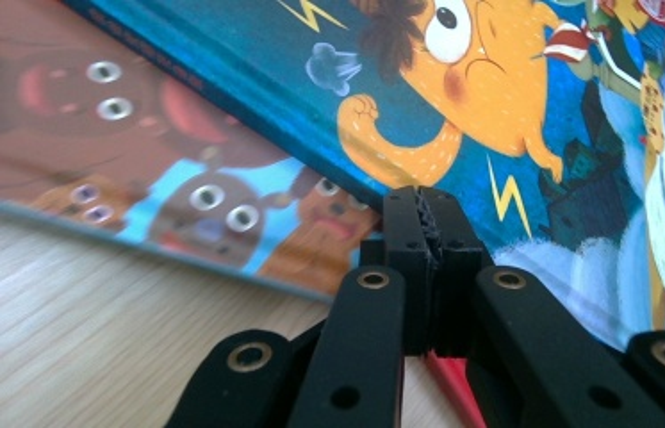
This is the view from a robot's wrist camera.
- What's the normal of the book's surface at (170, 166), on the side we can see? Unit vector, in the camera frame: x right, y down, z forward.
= x=0.31, y=-0.26, z=-0.92
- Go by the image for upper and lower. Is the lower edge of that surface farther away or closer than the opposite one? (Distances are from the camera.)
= closer
